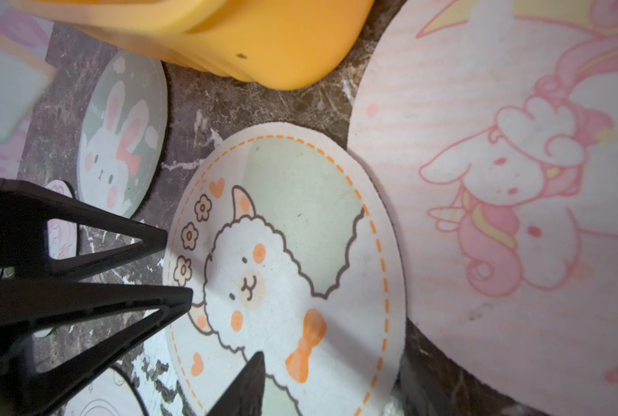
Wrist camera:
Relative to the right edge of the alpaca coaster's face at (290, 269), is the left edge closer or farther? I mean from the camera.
farther
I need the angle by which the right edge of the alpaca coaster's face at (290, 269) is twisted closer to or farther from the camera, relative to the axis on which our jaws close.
27 deg closer
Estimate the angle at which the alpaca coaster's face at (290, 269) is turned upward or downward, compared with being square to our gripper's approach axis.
33 deg up
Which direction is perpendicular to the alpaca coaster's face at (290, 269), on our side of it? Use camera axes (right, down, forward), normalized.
(-0.53, -0.10, -0.84)
